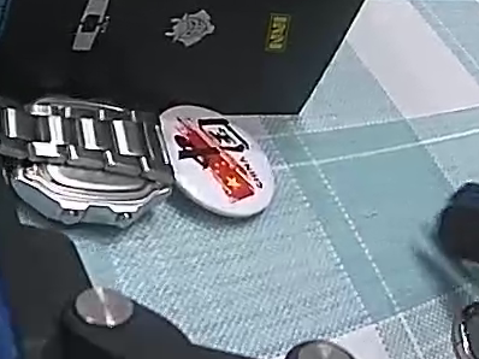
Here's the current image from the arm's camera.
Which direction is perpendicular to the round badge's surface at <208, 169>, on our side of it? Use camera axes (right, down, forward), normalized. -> x=0.51, y=-0.63, z=-0.59
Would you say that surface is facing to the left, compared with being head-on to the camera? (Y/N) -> N
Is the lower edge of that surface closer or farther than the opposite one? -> closer
